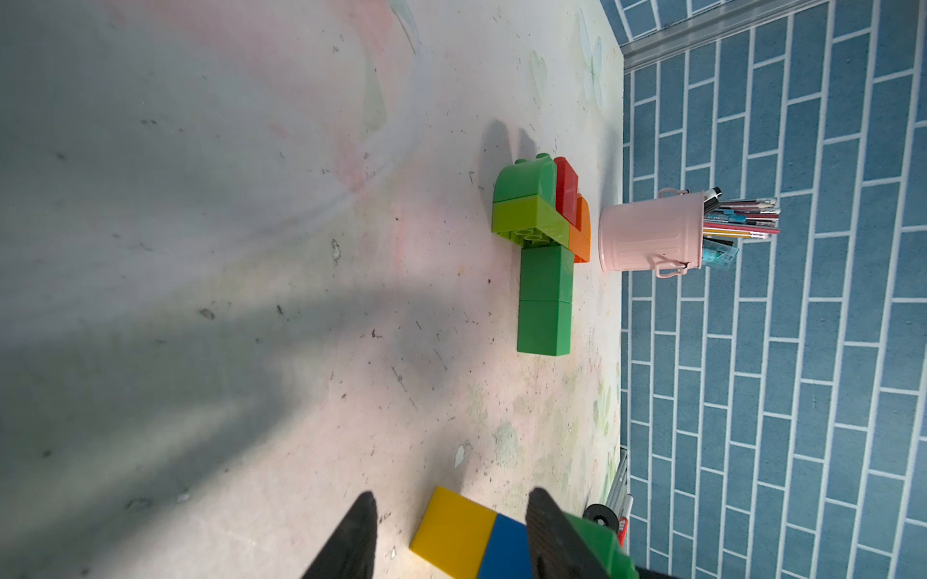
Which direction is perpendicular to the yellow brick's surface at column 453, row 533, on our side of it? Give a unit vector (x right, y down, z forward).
(-0.42, -0.63, -0.65)
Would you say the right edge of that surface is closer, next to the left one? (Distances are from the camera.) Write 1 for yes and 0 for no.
1
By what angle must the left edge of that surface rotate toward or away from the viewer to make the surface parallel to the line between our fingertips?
Turn it 26 degrees toward the viewer.
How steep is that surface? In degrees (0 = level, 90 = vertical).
88 degrees.
